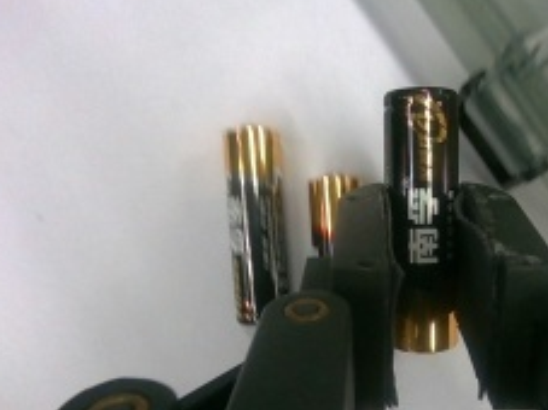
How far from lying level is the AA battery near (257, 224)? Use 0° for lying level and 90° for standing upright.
1°
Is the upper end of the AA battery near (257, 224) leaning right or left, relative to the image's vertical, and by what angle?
left by 5°
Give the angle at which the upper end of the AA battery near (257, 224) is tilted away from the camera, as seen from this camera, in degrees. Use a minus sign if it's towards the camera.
0
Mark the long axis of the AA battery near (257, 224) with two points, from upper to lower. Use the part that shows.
(249, 126) and (265, 321)
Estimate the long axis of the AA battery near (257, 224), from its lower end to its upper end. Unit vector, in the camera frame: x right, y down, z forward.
(-0.07, -1.00, 0.04)
